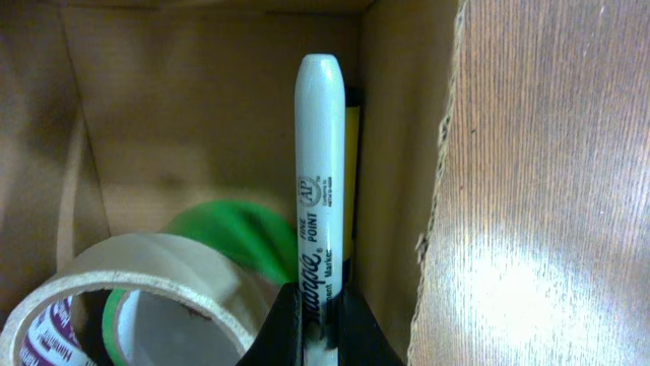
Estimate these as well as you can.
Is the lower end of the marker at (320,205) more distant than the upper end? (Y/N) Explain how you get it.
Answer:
Ends: lower (321,364); upper (319,54)
Axis, upper to lower (right, down, forward): (0.00, 0.97, 0.24)
Result: Y
